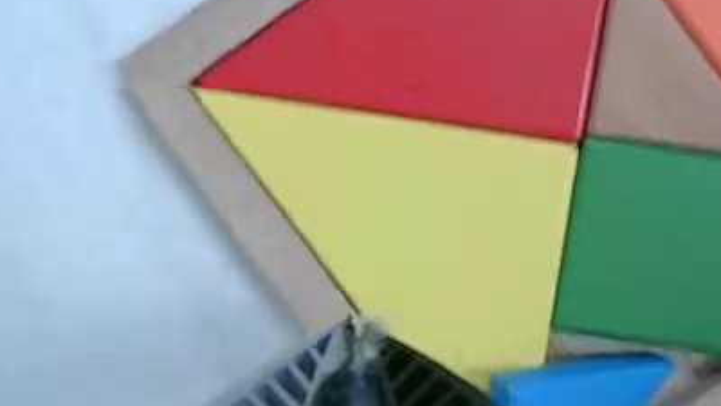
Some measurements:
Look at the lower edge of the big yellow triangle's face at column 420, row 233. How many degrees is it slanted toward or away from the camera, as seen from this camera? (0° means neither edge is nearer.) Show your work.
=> Normal (right, down, forward): [-0.08, 0.08, -0.99]
Result: away by 7 deg
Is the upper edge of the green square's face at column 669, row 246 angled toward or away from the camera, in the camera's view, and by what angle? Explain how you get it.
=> Normal (right, down, forward): [-0.06, 0.09, -0.99]
Result: toward by 8 deg
